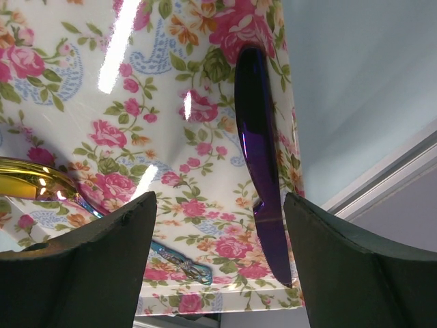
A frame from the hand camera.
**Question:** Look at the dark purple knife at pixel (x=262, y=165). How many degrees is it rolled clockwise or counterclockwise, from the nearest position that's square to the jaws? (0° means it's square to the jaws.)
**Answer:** 12 deg counterclockwise

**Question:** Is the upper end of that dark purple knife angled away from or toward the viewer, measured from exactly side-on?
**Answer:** Toward the viewer

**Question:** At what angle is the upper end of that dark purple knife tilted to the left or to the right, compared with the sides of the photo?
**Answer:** 8 deg to the left

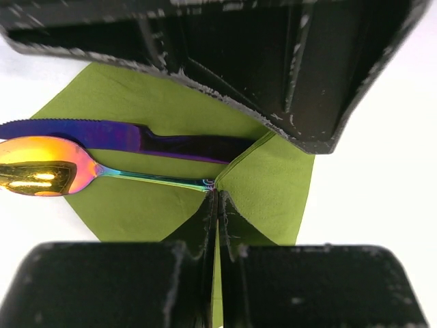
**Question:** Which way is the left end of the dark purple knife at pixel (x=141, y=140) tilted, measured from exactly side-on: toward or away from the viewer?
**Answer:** Away from the viewer

